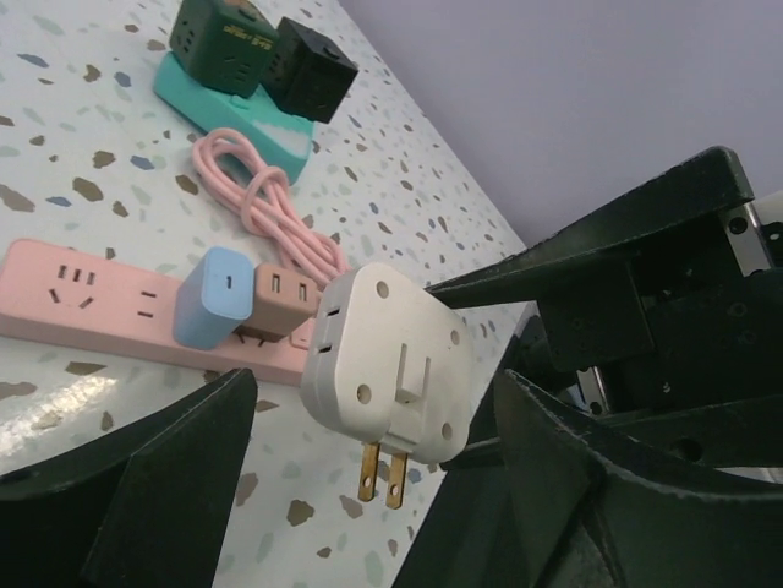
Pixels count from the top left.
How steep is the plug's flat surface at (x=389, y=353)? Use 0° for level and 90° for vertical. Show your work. Normal (right, down, forward): [0.73, -0.26, -0.64]
Up: [0.65, -0.48, -0.58]
Result: 14°
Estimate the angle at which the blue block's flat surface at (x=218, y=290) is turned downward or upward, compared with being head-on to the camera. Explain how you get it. Normal (right, down, forward): [0.66, -0.45, -0.60]
Result: 30° up
